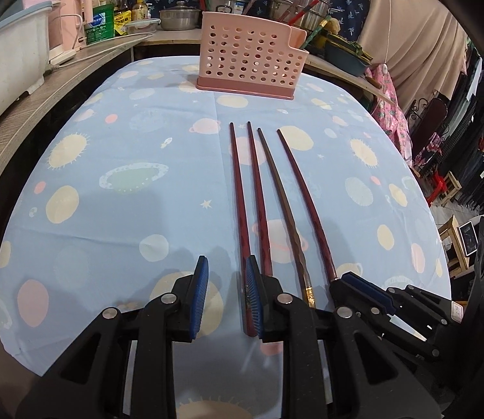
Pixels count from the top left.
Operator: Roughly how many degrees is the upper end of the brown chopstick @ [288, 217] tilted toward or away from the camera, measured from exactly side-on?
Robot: Away from the camera by 30 deg.
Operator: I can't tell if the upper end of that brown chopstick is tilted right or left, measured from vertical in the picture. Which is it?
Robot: Left.
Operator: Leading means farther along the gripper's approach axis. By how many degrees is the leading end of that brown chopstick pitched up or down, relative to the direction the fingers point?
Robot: Up by 44 deg.
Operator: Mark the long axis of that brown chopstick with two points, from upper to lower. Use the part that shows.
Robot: [258, 128] and [310, 308]
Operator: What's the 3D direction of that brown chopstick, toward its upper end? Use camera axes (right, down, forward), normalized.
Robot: x=-0.15, y=-0.86, z=0.49
